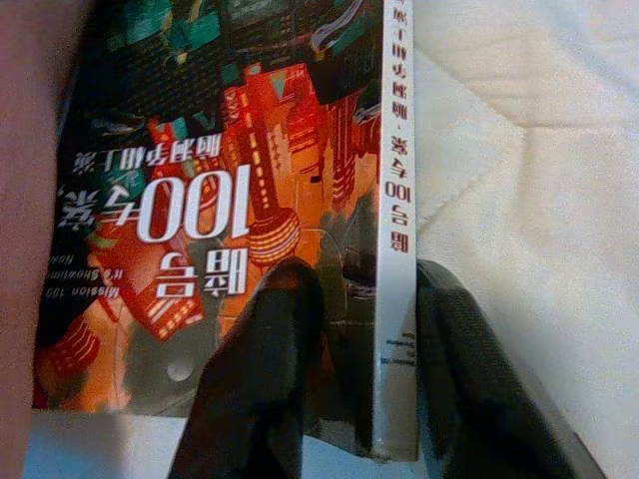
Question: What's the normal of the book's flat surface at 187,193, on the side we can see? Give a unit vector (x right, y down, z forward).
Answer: x=-0.23, y=-0.27, z=-0.93

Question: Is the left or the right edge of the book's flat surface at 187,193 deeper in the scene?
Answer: The left edge.

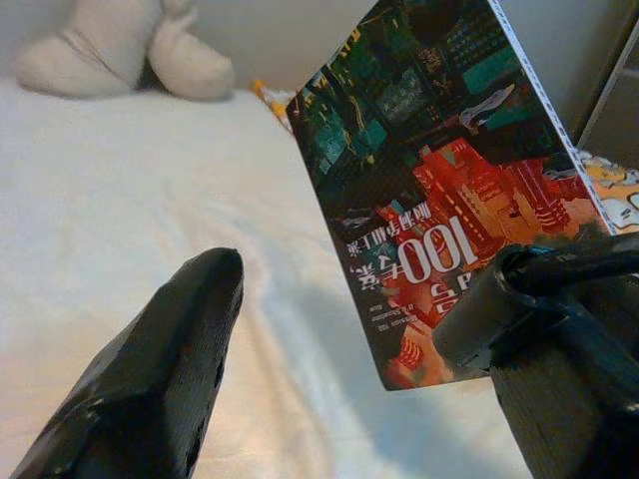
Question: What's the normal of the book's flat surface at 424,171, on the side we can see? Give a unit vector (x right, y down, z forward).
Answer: x=-0.77, y=0.11, z=-0.62

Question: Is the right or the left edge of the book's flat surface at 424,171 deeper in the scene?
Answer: The left edge.

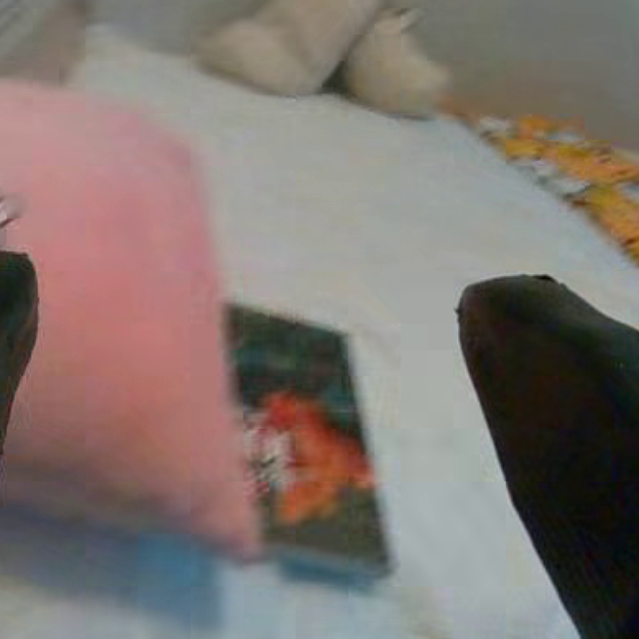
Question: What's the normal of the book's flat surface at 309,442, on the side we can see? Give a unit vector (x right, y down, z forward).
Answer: x=0.36, y=-0.77, z=-0.52

